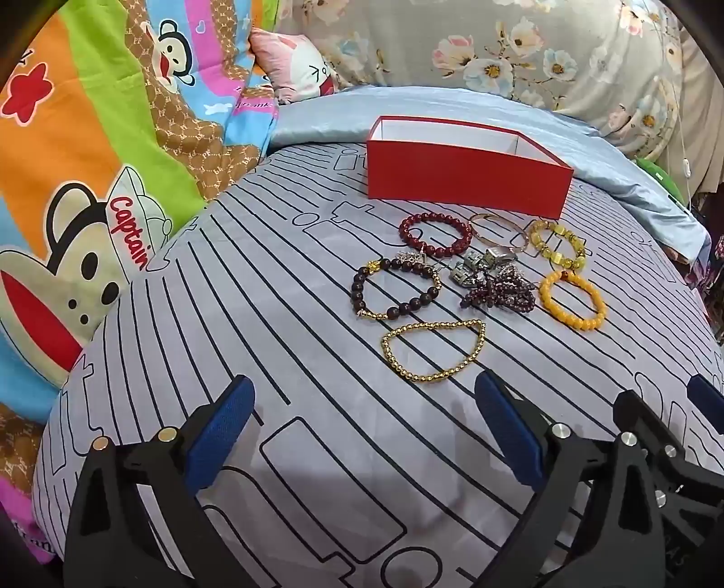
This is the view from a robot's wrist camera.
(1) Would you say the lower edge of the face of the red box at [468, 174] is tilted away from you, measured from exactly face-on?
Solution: Yes.
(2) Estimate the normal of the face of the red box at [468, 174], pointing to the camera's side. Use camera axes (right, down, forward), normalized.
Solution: x=-0.14, y=0.72, z=-0.68
